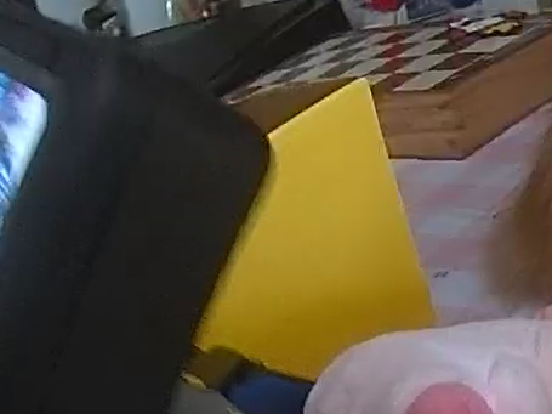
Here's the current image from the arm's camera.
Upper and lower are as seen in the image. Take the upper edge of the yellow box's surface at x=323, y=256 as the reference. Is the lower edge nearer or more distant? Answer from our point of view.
more distant

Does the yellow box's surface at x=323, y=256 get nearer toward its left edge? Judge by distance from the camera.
yes

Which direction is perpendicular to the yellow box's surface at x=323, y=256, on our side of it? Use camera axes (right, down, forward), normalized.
[0.56, 0.08, -0.83]

